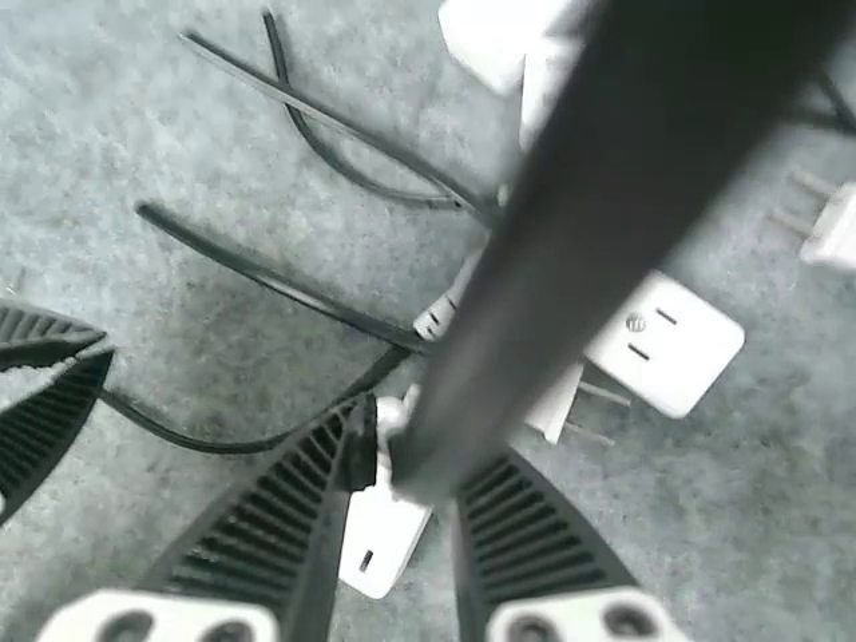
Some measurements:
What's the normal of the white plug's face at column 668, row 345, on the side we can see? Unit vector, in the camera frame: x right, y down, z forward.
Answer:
x=-0.19, y=-0.15, z=-0.97
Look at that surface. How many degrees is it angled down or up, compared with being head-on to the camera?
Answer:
Up by 7 degrees
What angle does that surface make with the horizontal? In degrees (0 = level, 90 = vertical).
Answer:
1 degree
